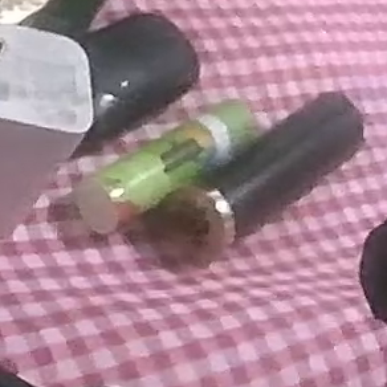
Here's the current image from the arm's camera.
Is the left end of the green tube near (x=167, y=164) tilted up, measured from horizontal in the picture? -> no
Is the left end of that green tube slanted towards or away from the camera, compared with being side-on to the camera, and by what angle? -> towards by 41 degrees
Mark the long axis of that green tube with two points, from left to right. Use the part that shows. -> (x=80, y=215) and (x=251, y=111)
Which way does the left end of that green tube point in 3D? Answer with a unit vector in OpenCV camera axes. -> [-0.65, 0.39, -0.65]
